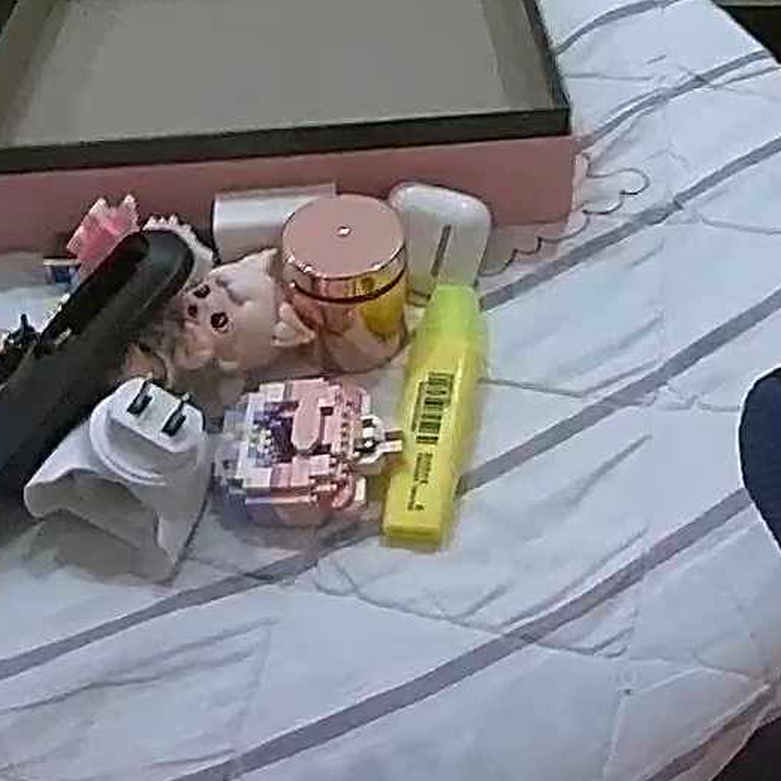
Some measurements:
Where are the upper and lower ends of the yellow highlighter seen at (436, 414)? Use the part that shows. (456, 282) and (415, 545)
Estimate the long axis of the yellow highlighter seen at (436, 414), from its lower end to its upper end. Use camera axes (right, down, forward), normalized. [0.16, -0.84, 0.52]
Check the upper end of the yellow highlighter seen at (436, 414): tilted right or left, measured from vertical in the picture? right
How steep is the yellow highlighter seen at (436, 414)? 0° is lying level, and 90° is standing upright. 2°
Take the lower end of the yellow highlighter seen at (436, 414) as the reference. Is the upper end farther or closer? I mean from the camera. farther
